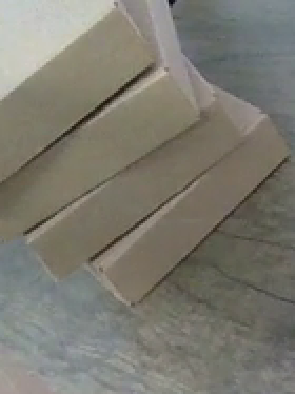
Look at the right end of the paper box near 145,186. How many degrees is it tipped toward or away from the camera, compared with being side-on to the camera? 1° toward.
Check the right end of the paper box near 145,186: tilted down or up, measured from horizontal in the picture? Up.
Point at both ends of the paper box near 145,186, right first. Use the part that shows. 252,114 and 39,260
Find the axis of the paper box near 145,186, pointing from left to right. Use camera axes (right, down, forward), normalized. (0.83, -0.56, -0.03)
